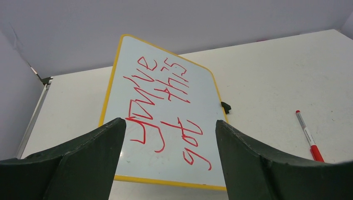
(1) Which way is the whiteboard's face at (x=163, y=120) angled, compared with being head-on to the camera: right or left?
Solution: Right
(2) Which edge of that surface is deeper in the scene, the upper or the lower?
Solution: The upper edge
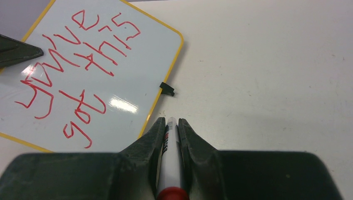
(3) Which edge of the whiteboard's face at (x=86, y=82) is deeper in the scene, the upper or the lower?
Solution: The upper edge
